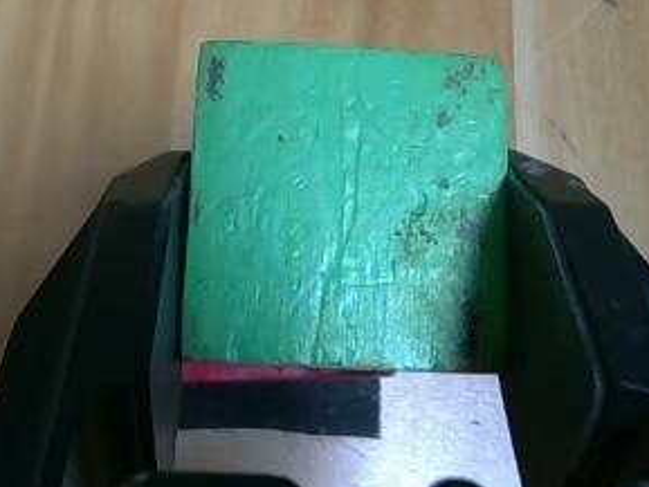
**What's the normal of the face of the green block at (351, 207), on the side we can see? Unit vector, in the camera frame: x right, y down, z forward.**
[0.12, -0.12, -0.98]

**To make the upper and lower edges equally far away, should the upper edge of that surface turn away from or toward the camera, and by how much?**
Turn it toward the camera by 9°.

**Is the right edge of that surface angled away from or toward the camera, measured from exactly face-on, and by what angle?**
Away by 9°.

